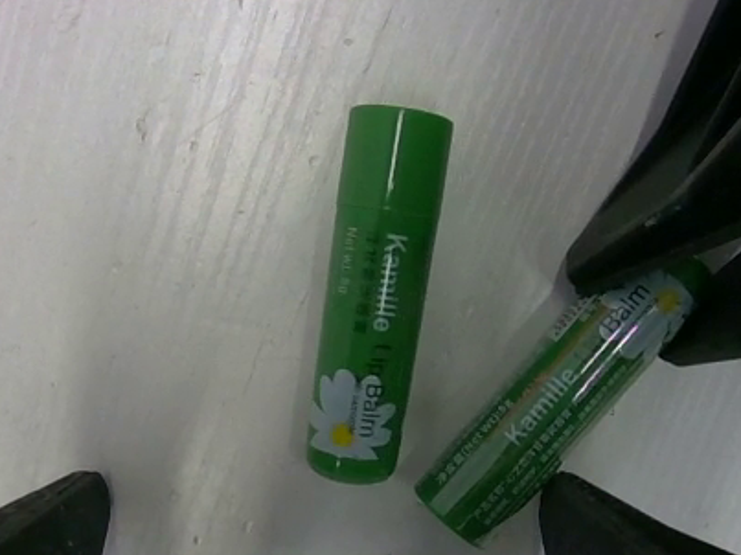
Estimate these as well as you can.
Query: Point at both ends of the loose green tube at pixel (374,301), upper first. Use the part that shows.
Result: (403,106) and (346,482)
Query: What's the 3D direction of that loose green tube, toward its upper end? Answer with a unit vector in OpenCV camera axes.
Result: [0.15, -0.99, -0.03]
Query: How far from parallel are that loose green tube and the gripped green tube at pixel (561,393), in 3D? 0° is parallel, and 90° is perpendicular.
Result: 31 deg.
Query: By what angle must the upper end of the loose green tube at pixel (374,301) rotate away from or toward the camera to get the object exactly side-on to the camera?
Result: Turn it away from the camera by 4 deg.
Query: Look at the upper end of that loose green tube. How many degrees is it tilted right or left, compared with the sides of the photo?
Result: Right by 9 deg.
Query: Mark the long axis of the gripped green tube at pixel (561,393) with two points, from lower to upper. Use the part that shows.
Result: (445,522) and (688,252)
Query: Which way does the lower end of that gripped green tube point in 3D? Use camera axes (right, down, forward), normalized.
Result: [-0.64, 0.77, 0.02]
